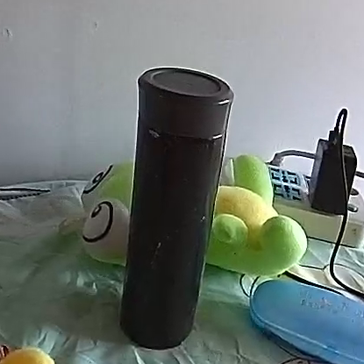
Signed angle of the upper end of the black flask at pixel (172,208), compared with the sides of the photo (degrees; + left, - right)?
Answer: -8
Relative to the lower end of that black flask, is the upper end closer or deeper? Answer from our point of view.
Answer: closer
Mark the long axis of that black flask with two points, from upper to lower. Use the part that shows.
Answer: (188,68) and (149,349)
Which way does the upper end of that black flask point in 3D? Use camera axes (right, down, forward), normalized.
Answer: [0.14, -0.89, -0.44]
